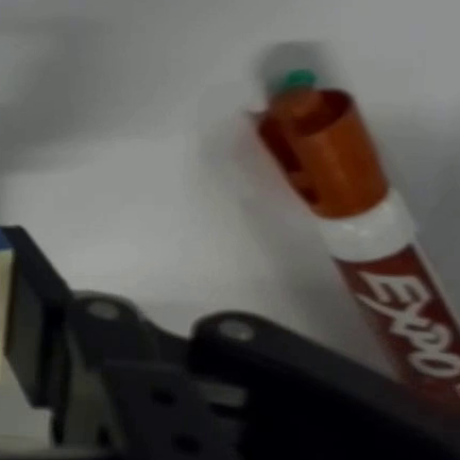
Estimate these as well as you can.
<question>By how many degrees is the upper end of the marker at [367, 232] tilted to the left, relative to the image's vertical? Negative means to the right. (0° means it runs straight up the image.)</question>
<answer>24</answer>
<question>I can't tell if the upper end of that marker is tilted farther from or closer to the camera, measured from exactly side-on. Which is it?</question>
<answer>Closer to the camera.</answer>
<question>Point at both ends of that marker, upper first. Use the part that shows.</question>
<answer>[294, 71] and [449, 414]</answer>
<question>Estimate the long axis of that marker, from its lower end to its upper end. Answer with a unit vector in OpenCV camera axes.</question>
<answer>x=-0.34, y=-0.80, z=-0.50</answer>
